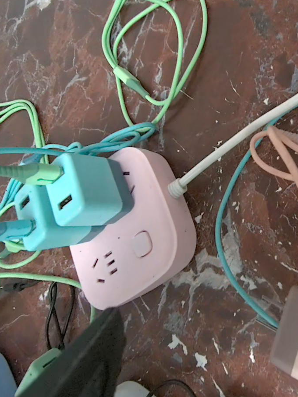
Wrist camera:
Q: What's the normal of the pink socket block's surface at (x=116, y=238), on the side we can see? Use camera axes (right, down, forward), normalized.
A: (-0.64, -0.03, -0.77)
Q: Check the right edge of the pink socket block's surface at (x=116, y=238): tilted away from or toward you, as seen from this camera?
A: toward me
